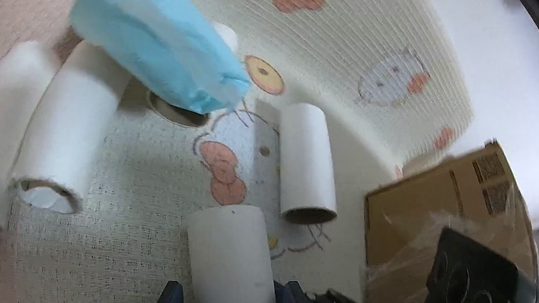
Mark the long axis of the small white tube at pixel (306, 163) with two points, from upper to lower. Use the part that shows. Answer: (302, 103) and (307, 224)
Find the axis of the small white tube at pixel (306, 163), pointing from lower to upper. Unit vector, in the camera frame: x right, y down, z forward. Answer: (0.04, -0.84, 0.54)
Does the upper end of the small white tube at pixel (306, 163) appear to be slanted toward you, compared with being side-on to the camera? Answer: Nope
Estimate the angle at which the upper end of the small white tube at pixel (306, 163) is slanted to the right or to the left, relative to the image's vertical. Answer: Left by 2 degrees
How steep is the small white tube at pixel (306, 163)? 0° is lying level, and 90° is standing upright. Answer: 3 degrees
